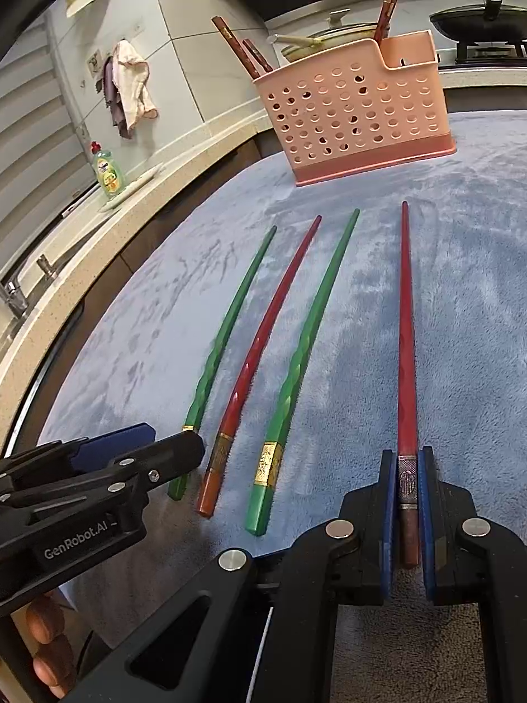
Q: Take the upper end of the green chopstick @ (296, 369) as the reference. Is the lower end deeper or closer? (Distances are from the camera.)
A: closer
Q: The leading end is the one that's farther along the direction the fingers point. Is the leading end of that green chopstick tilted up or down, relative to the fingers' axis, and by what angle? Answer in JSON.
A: {"direction": "up", "degrees": 40}
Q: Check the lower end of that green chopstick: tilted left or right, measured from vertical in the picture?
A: left
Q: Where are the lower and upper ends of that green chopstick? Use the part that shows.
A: (253, 534) and (358, 209)
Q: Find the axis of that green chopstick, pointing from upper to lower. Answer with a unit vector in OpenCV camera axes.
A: x=-0.32, y=0.77, z=-0.55
